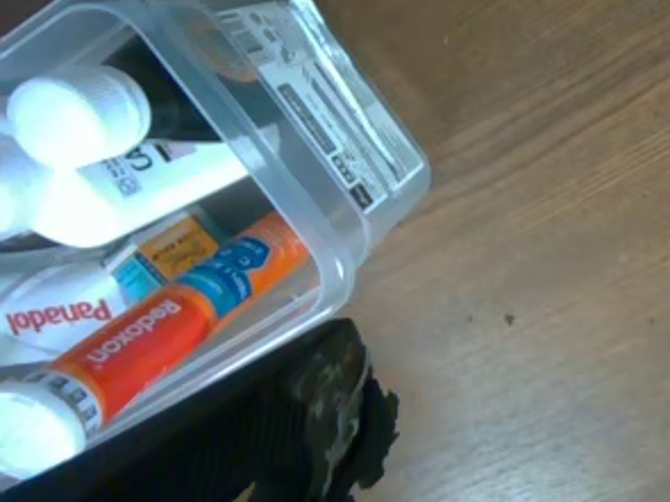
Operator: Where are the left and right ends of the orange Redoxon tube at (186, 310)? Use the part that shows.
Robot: (54, 407) and (292, 231)
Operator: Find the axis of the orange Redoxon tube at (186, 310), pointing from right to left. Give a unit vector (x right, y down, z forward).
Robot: [-0.50, 0.46, -0.73]
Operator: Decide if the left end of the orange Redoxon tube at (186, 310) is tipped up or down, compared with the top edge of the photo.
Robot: down
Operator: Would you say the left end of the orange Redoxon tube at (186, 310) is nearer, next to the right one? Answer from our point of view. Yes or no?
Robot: yes
